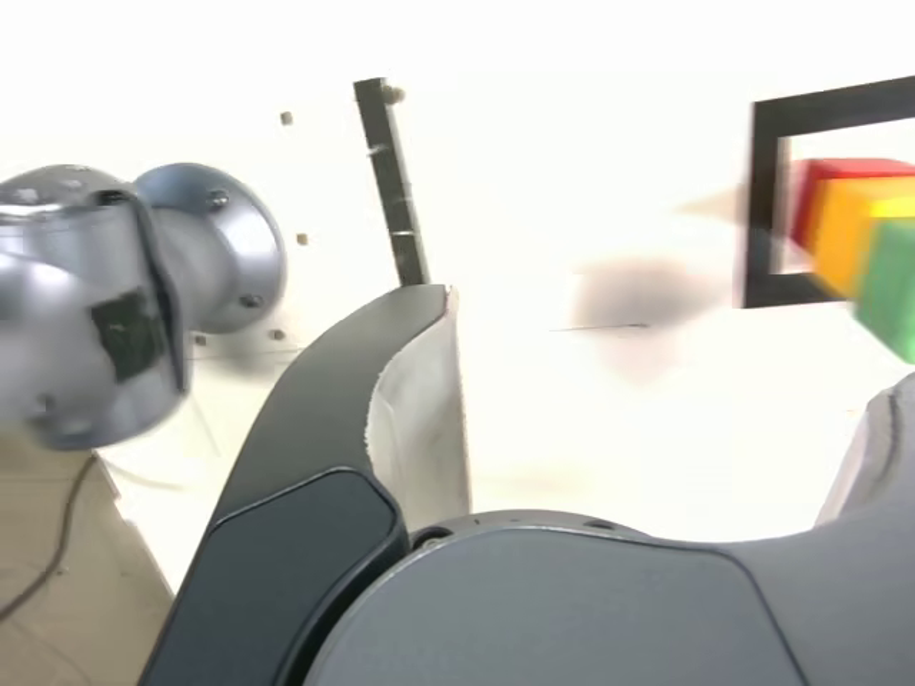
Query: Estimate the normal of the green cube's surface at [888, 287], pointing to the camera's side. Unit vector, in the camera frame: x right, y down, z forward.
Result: (-0.99, 0.01, 0.14)
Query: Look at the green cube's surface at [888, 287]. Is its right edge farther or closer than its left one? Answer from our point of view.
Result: closer
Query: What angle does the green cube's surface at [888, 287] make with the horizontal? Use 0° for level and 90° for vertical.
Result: 88°
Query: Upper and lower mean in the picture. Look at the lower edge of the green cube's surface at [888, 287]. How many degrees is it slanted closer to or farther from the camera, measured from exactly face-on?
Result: closer to the camera by 1°
